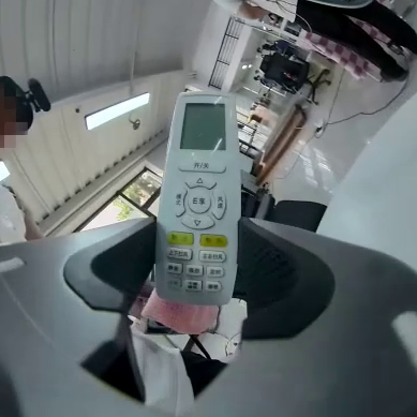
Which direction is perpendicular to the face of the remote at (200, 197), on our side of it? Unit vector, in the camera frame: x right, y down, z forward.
(0.00, 0.02, -1.00)
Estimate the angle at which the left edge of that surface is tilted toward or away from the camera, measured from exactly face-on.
away from the camera by 2°
